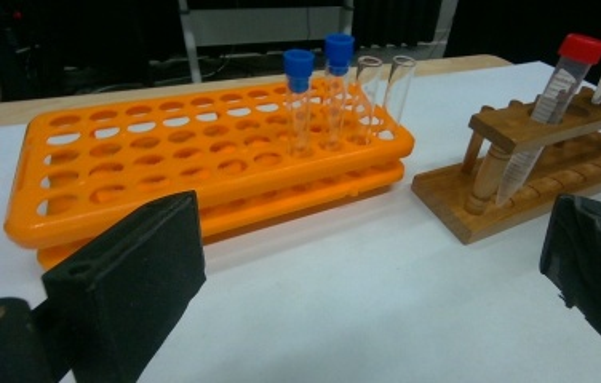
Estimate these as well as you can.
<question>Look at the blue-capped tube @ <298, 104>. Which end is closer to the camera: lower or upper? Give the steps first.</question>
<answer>Ends: upper <297, 50>; lower <300, 155>
Axis, lower to upper (right, down, forward): x=-0.03, y=-0.72, z=-0.69
Result: the upper end</answer>
